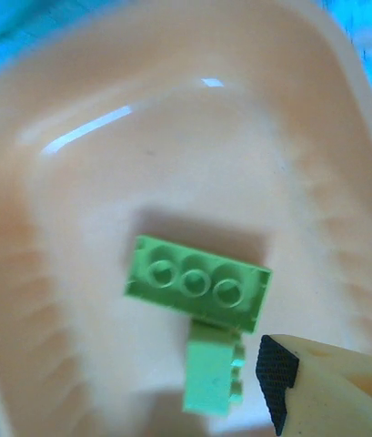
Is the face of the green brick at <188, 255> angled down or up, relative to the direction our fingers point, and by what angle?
up by 26°
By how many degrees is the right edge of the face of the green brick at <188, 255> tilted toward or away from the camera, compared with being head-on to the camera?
toward the camera by 3°
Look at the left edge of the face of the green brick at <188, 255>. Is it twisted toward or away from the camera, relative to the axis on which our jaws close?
away from the camera
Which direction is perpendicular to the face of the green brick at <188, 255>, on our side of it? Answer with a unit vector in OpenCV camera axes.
x=-0.06, y=-0.01, z=-1.00
